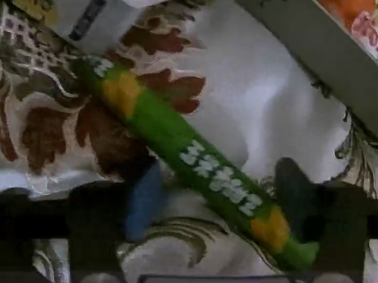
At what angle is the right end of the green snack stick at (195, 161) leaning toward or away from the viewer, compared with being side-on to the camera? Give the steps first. Ends: right (311, 264); left (85, 52)
Axis, left to right (right, down, forward): (0.72, 0.69, -0.07)
Result: 2° toward the viewer
